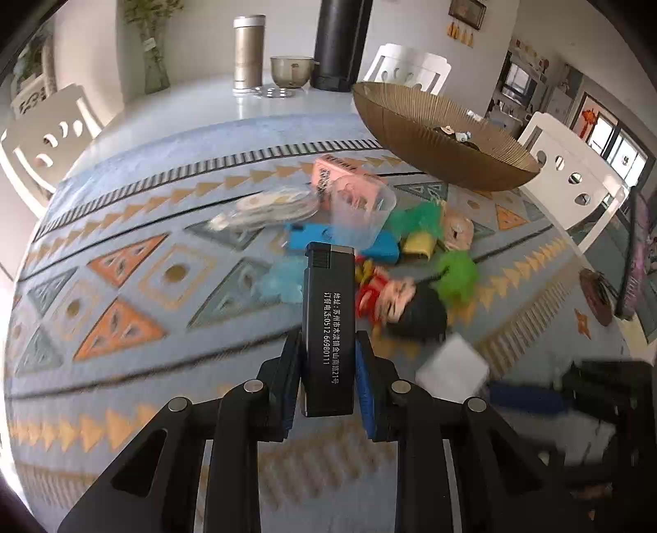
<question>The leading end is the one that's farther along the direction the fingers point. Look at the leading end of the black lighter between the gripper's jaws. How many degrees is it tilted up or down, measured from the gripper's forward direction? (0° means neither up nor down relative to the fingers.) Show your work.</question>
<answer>Ends: upper (x=327, y=242); lower (x=328, y=417)
Axis, lower to upper (right, down, forward): x=-0.01, y=-0.97, z=0.24
Fingers: x=-0.02, y=-0.24, z=0.97
Result: 63° up</answer>
